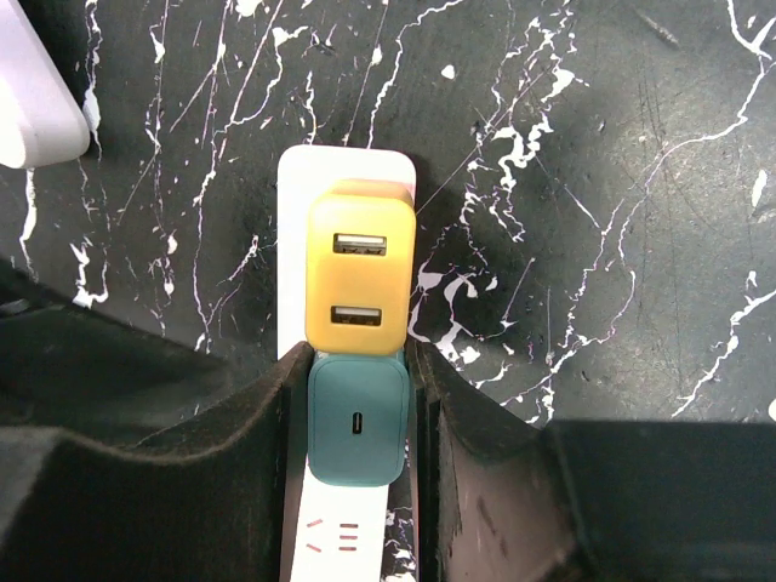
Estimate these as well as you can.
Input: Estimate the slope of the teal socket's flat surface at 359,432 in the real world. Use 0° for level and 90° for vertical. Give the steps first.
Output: Normal (right, down, forward): (-0.02, 0.24, -0.97)
Up: (-0.33, 0.28, -0.90)
Result: 19°
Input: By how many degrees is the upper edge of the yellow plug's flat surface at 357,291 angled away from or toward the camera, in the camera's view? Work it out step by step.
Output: Normal (right, down, forward): (-0.03, 0.22, -0.98)
Result: 13° toward
